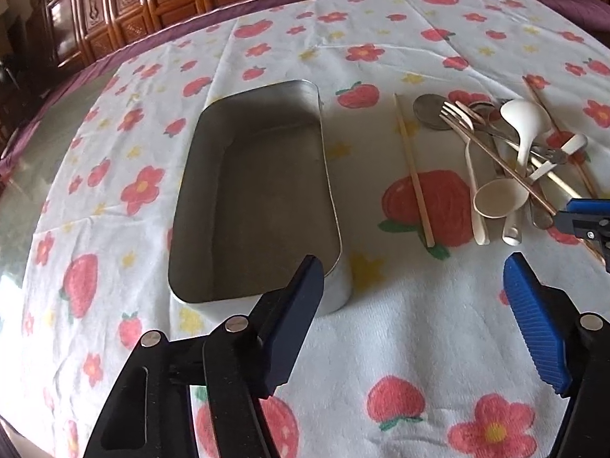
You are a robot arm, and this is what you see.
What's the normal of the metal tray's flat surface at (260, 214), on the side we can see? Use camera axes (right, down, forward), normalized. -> (-0.24, -0.51, -0.83)
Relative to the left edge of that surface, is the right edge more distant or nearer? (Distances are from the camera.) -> Nearer
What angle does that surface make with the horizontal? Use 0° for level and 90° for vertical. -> 1°
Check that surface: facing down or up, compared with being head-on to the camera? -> Up
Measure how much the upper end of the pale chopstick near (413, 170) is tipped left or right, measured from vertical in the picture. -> Left by 14°
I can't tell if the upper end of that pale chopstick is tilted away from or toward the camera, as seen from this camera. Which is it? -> Away
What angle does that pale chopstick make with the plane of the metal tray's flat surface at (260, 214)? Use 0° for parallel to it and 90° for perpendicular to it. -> 1°
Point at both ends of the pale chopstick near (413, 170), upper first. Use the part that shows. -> (394, 94) and (431, 247)
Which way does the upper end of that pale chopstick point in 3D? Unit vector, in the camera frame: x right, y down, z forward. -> (0.02, -0.84, 0.54)
